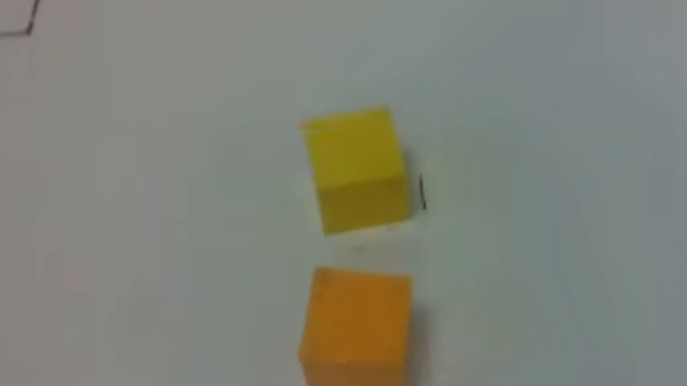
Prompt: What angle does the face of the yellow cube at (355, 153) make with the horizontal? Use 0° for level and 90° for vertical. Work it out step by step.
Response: Normal (right, down, forward): [-0.06, -0.60, -0.80]
Up: [-0.05, -0.61, -0.79]
Result: 1°.

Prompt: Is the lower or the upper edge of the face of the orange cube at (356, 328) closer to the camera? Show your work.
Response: Normal (right, down, forward): [-0.04, -0.60, -0.80]
Result: Lower.

